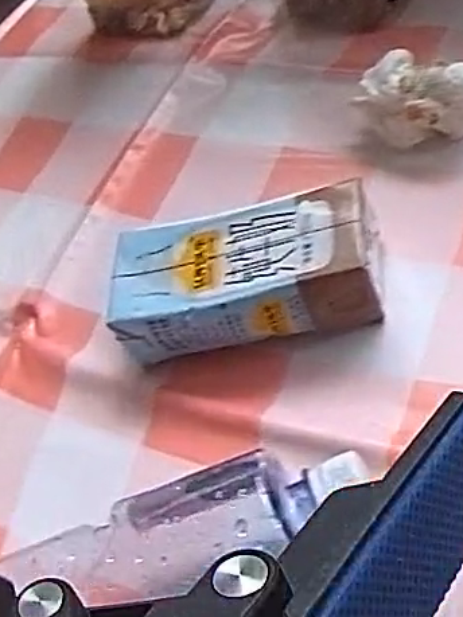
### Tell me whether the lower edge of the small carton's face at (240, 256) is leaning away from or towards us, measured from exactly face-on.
towards

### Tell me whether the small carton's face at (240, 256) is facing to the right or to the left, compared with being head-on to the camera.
left

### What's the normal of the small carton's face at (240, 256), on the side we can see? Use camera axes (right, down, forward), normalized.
x=-0.41, y=-0.51, z=-0.75

